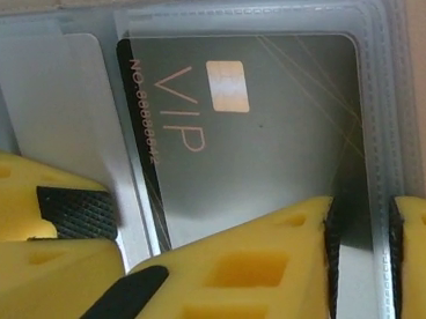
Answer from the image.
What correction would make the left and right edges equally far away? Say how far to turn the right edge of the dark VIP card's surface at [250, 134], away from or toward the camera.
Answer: Turn it away from the camera by 31°.
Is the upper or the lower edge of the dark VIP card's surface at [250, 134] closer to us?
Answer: The upper edge.
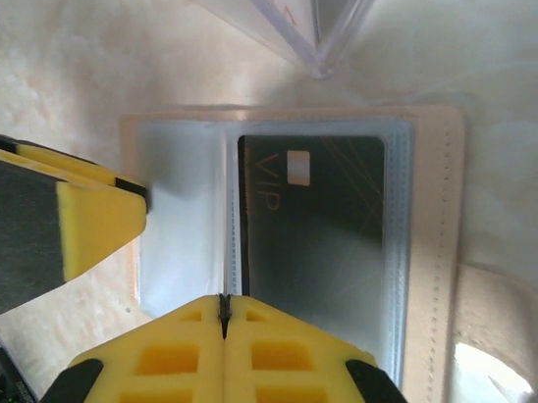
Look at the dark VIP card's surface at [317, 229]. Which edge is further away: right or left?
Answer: The left edge.
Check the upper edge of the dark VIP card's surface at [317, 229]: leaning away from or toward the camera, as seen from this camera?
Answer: Toward the camera.
